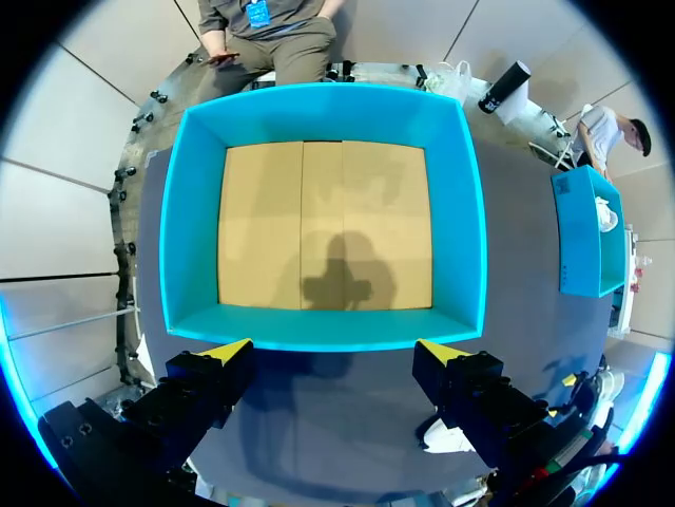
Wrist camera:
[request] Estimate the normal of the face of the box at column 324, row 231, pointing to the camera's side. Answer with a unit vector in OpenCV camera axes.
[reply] (0.02, -0.02, -1.00)
